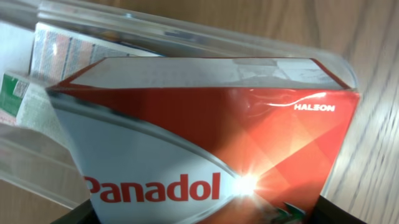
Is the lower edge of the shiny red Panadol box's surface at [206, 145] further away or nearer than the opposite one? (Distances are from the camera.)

further away

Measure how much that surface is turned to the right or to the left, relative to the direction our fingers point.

right by 3°

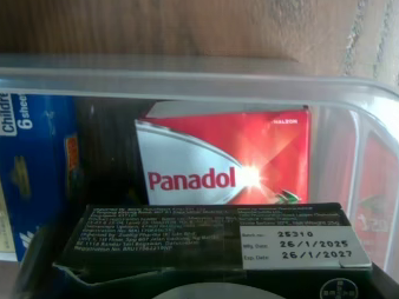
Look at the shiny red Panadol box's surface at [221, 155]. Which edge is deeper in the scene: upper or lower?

lower

